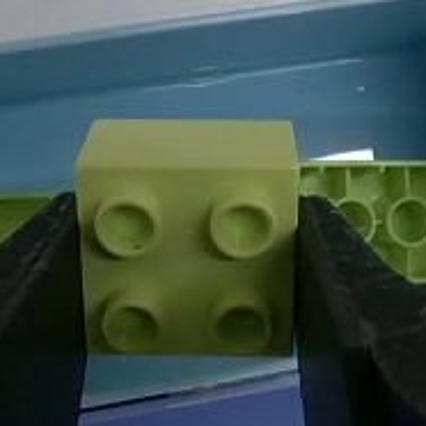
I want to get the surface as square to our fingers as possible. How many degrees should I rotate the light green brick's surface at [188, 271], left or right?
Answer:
0°
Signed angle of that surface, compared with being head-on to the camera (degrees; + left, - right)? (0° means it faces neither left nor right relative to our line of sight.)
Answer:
2
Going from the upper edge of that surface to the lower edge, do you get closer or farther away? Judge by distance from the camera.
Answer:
farther away
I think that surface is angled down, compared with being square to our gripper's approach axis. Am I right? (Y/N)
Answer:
N
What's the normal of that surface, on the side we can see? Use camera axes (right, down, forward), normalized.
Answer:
x=-0.01, y=0.35, z=-0.94
